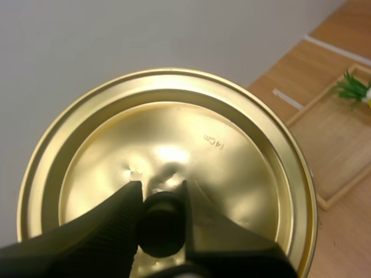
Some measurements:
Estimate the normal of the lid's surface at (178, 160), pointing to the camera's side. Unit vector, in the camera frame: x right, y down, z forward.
[0.03, -0.05, -1.00]
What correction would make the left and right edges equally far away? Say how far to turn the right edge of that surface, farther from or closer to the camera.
0°
